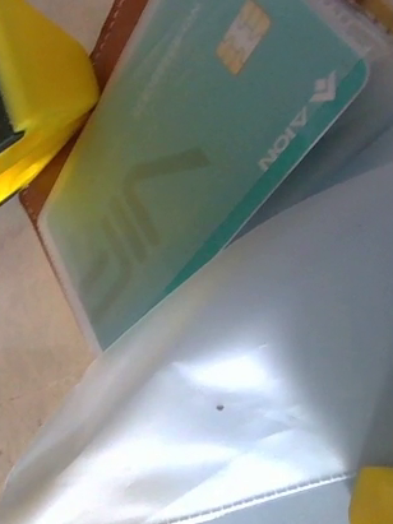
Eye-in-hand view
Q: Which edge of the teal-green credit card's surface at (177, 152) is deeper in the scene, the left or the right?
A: The left edge.
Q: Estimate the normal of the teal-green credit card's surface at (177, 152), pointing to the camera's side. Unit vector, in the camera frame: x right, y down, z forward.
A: (-0.65, 0.01, -0.76)
